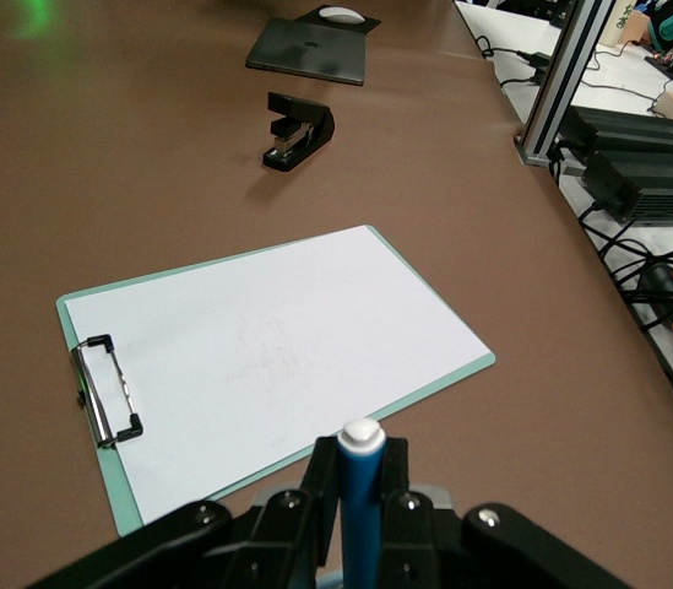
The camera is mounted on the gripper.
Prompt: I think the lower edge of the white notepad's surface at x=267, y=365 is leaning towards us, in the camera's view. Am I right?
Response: Yep

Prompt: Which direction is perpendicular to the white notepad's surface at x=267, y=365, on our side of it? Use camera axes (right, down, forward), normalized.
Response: (0.11, -0.73, -0.68)

